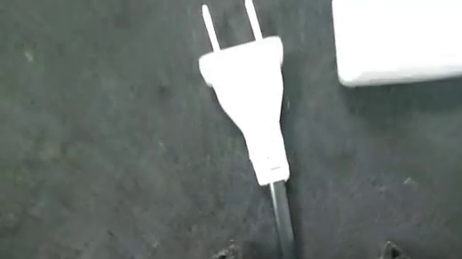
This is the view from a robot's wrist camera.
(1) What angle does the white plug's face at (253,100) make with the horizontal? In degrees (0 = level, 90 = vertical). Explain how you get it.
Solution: Normal (right, down, forward): [-0.10, -0.07, -0.99]
Up: [-0.11, -0.15, -0.98]
Result: 5°
